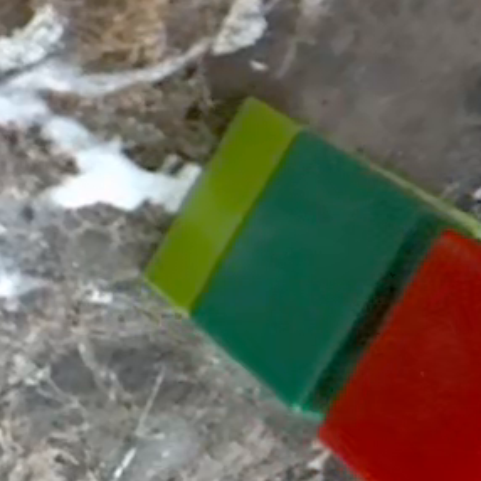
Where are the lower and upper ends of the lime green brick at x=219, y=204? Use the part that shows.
x=164, y=298 and x=275, y=109
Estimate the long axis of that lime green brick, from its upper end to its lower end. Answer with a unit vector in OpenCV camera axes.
(-0.52, 0.83, 0.21)
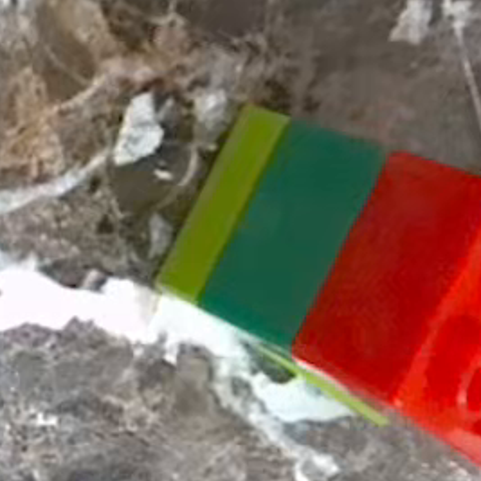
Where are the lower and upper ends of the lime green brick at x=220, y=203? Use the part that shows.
x=175, y=295 and x=266, y=109
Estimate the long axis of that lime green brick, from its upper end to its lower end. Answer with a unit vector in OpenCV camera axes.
(-0.45, 0.89, -0.06)
